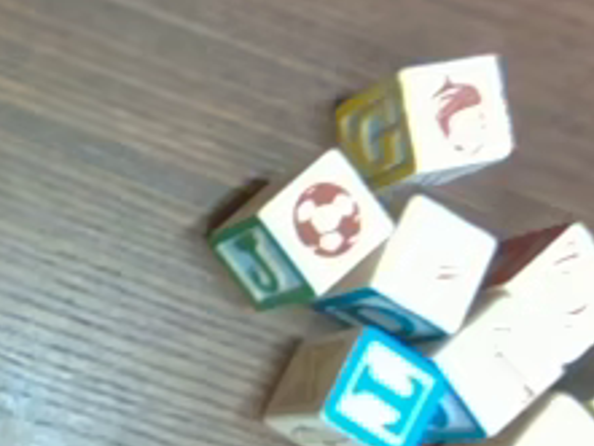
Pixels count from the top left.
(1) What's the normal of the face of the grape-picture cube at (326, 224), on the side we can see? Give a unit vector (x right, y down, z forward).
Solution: (0.50, -0.24, -0.83)
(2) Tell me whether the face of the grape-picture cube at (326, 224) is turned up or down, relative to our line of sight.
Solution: up
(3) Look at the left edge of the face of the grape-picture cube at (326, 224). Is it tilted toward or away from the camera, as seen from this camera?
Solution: toward
